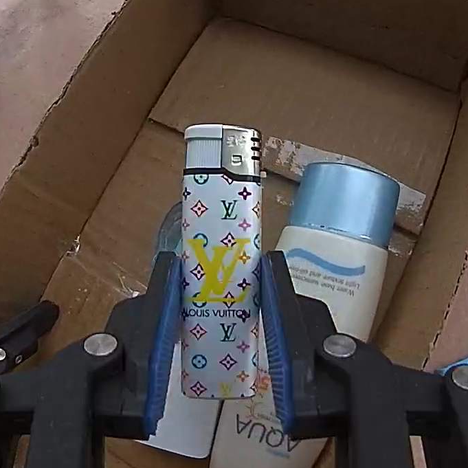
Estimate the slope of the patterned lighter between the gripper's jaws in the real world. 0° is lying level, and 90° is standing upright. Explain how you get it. Ends: upper 222,124; lower 222,398
Axis, lower to upper (right, down, forward): [-0.01, -1.00, 0.02]
Up: [-0.19, -0.21, -0.96]
Result: 11°
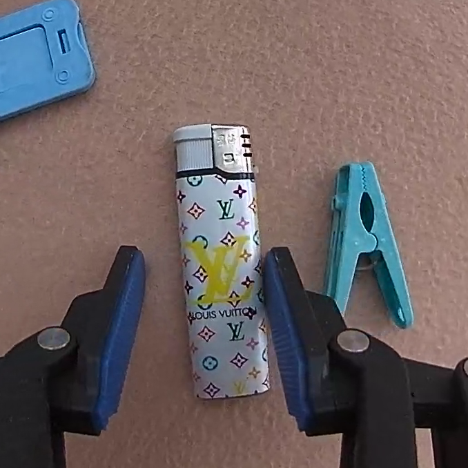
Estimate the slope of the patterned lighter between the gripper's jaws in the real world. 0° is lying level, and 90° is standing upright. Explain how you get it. Ends: lower 234,397; upper 206,124
Axis, upper to lower (right, down, forward): [0.10, 0.99, 0.08]
Up: [0.11, 0.01, -0.99]
Result: 3°
